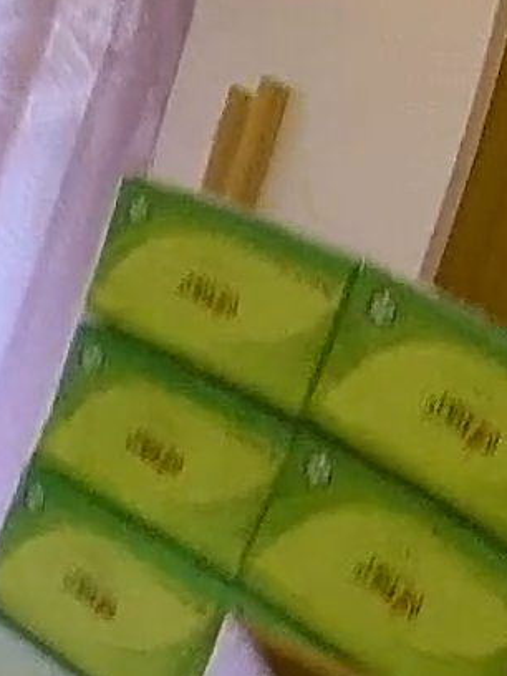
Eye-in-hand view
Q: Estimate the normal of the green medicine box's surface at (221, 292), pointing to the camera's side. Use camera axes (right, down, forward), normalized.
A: [-0.46, -0.23, -0.86]
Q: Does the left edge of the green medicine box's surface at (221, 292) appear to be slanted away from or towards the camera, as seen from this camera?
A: Away
